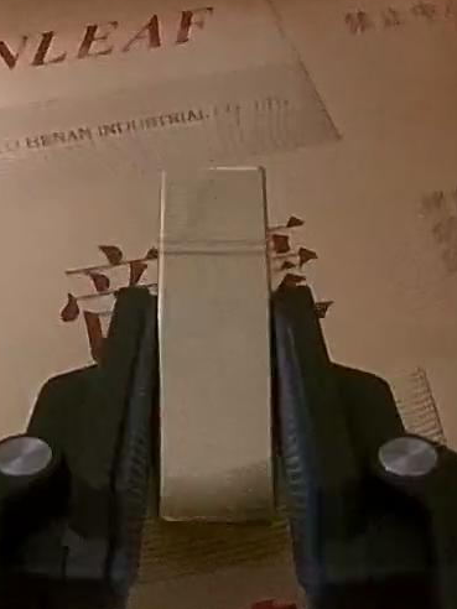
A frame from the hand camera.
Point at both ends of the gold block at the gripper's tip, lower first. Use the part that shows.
(215, 522) and (219, 166)
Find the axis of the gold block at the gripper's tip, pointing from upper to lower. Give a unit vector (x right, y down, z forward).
(0.00, 0.93, -0.36)
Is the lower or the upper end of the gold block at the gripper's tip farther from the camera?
The upper end
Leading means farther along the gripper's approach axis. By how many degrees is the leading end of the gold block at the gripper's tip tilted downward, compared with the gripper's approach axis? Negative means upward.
-39
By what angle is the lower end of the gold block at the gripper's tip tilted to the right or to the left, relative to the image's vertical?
1 degree to the left
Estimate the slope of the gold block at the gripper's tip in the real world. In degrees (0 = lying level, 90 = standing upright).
4 degrees
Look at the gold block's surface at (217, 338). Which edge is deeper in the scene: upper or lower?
The upper edge
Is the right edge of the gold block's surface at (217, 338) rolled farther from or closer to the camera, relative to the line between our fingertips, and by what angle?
2 degrees closer to the camera
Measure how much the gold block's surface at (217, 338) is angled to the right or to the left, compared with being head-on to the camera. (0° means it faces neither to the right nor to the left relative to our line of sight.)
1 degree to the left
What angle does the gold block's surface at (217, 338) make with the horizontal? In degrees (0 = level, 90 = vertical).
5 degrees
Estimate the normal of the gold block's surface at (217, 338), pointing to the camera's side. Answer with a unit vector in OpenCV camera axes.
(0.00, -0.36, -0.93)
